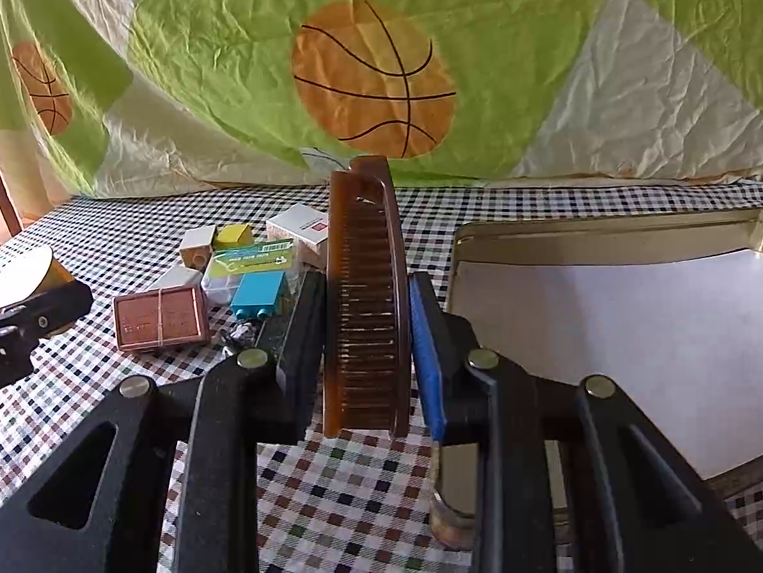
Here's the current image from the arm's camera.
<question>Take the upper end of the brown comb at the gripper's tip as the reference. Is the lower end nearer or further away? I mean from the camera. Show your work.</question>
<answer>Ends: lower <370, 438>; upper <361, 156>
Axis, upper to lower (right, down, forward): [0.05, 0.94, -0.35]
Result: nearer</answer>
